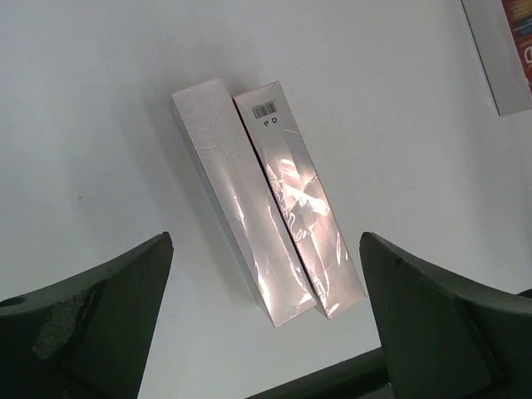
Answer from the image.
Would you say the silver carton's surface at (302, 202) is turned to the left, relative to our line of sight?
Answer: nope
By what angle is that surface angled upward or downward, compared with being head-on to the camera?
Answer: 0°
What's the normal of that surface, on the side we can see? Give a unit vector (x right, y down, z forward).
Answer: x=0.26, y=-0.01, z=-0.96
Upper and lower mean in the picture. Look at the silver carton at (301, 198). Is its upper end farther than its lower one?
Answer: nope
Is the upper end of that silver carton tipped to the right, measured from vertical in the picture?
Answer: nope
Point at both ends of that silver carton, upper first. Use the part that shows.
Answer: (254, 88) and (349, 310)
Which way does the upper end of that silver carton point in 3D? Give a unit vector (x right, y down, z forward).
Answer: x=-0.40, y=-0.91, z=-0.10
